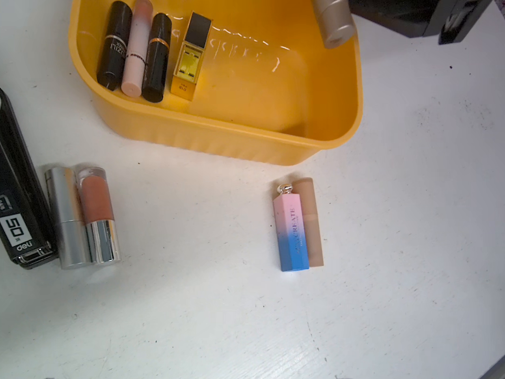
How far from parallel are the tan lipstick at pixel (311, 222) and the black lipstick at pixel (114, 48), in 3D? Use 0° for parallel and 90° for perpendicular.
15°
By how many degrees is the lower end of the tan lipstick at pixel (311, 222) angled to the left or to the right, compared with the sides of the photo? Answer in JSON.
{"direction": "right", "degrees": 9}
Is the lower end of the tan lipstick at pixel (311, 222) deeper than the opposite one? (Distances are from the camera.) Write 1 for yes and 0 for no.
0
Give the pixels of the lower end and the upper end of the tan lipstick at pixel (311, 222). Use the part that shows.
(317, 267) and (304, 177)
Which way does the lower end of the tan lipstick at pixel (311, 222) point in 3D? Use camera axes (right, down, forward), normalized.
(0.14, 0.95, -0.28)
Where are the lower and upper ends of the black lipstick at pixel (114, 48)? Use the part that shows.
(106, 89) and (124, 2)
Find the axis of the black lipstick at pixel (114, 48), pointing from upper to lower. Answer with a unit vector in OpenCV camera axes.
(-0.12, 0.95, -0.30)
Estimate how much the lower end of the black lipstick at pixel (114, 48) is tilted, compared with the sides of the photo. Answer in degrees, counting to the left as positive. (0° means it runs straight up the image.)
11
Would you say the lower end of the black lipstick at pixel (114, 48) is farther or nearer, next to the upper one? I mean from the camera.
Nearer
